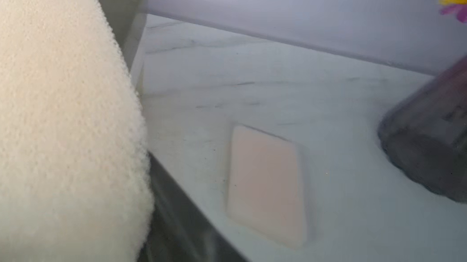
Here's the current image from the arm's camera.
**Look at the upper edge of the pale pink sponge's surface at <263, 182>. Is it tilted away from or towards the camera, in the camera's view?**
Away.

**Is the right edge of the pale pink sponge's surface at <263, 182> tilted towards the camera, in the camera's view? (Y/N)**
N

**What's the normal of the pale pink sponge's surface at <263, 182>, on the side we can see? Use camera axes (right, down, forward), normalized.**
(0.25, -0.54, -0.81)

